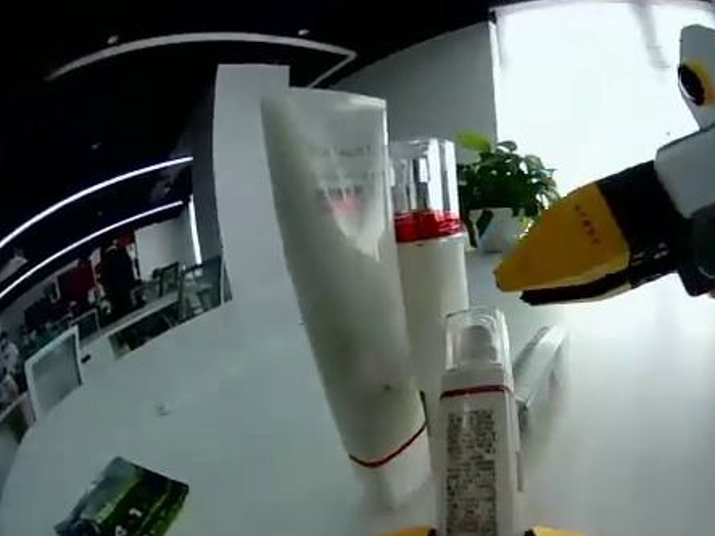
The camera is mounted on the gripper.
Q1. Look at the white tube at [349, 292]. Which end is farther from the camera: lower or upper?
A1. the lower end

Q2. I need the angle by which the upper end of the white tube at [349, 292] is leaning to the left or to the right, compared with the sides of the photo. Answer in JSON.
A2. {"direction": "left", "degrees": 12}

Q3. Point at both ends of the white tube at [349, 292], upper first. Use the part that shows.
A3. [322, 83] and [409, 500]

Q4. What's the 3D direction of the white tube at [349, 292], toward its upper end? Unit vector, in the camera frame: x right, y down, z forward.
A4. (-0.21, -0.97, -0.09)

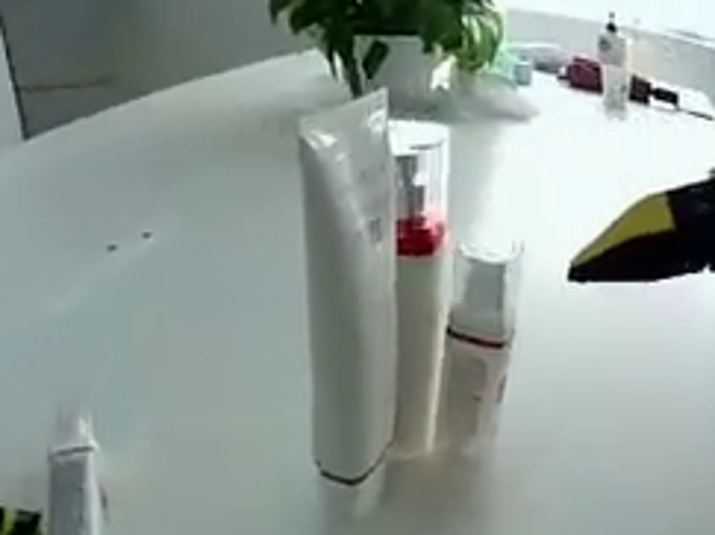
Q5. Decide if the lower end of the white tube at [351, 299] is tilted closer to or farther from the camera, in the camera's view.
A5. farther

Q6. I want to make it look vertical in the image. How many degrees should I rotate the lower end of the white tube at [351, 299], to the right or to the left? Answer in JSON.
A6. {"turn": "left", "degrees": 1}

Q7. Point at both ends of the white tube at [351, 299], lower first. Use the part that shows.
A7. [349, 506] and [345, 92]

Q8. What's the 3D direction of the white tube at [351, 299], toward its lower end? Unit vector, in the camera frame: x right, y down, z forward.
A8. (0.00, 0.91, 0.41)

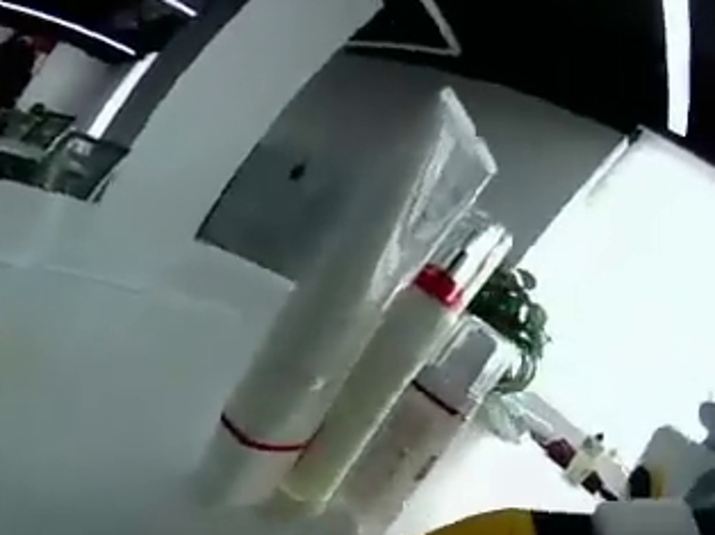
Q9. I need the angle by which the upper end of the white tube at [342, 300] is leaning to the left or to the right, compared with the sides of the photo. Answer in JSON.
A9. {"direction": "right", "degrees": 34}

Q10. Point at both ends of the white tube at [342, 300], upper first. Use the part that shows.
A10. [486, 115] and [222, 507]

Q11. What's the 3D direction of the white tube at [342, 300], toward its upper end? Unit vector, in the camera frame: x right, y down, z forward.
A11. (0.55, -0.84, 0.04)

